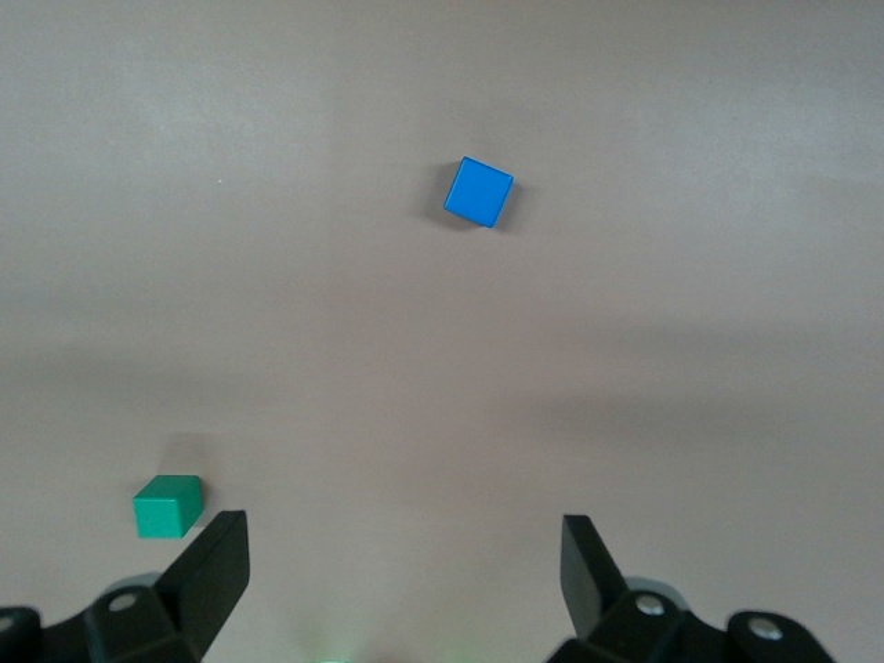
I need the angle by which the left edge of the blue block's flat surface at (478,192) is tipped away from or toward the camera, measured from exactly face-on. 5 degrees toward
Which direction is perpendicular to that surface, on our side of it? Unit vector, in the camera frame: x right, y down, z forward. (0.03, 0.24, -0.97)
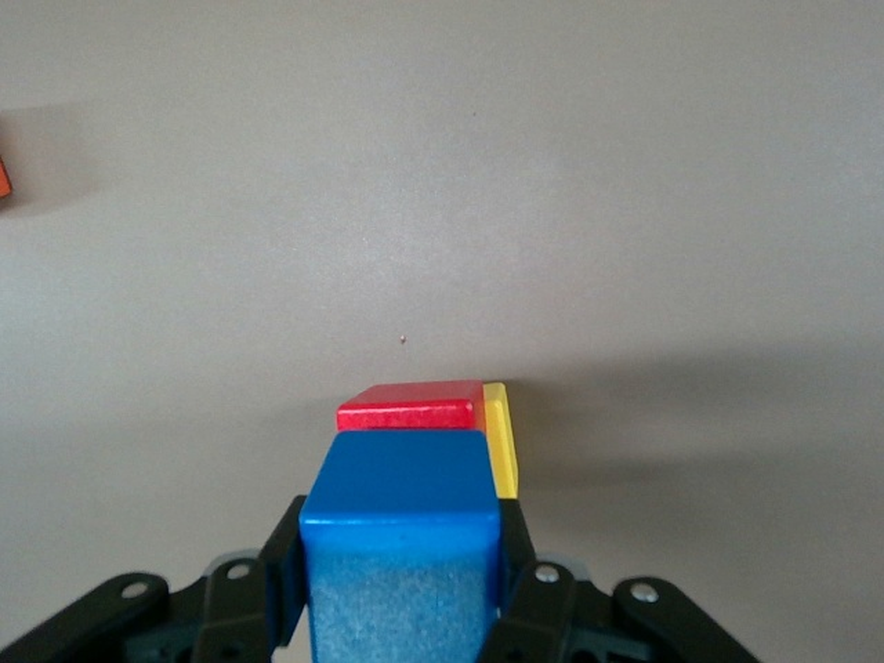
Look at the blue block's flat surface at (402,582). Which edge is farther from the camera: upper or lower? lower
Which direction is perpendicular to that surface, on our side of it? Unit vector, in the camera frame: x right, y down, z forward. (0.02, 0.09, -1.00)
